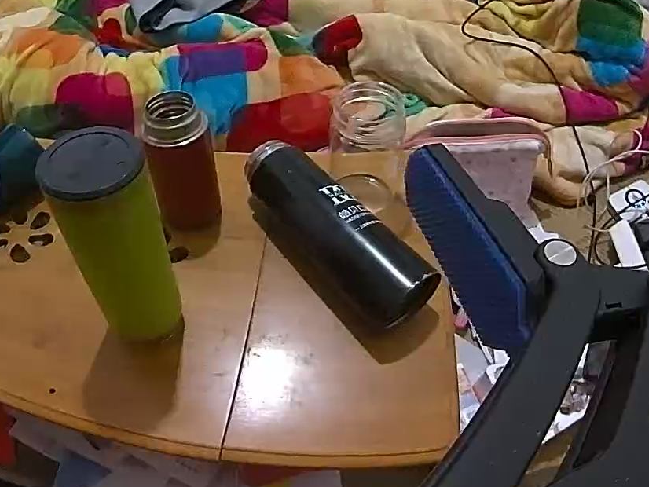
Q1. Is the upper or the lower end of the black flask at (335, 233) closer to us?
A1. The lower end.

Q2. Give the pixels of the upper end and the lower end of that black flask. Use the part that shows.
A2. (255, 150) and (415, 313)

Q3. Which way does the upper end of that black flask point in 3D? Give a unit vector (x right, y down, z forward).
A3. x=-0.59, y=-0.65, z=0.48

